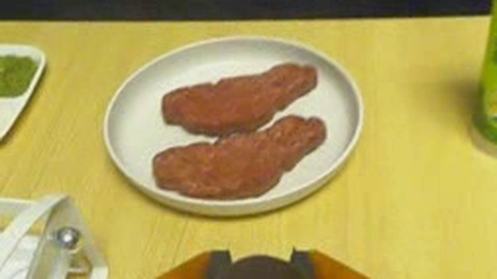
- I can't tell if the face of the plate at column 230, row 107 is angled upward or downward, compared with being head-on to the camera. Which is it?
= Up
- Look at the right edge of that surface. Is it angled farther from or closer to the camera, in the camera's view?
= Closer
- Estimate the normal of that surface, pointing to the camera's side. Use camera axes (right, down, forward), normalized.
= (-0.14, -0.65, -0.75)
